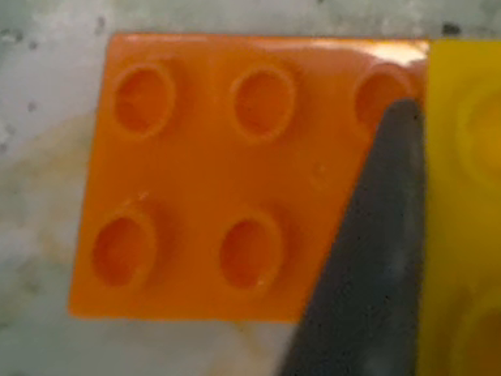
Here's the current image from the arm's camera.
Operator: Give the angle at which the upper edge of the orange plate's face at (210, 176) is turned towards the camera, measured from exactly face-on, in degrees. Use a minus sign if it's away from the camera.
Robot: 7
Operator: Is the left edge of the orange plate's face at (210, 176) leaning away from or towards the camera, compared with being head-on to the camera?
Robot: Away from the camera
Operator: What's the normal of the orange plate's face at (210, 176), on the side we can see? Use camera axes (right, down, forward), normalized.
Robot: [-0.24, 0.14, -0.96]
